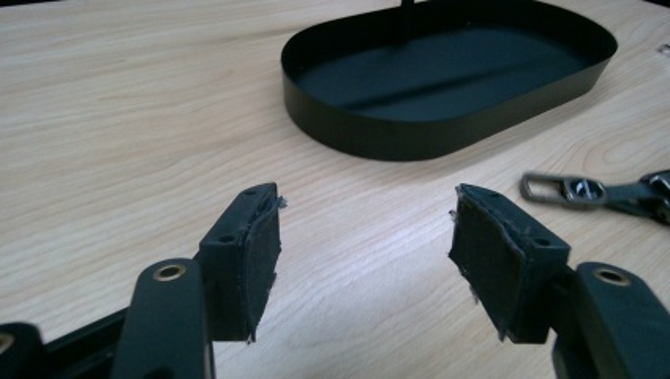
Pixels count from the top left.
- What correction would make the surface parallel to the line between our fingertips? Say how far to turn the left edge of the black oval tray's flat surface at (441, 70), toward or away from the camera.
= Turn it 3 degrees away from the camera.
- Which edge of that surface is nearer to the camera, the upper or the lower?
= The lower edge.
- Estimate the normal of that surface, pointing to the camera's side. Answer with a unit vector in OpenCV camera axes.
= x=0.05, y=-0.68, z=-0.73
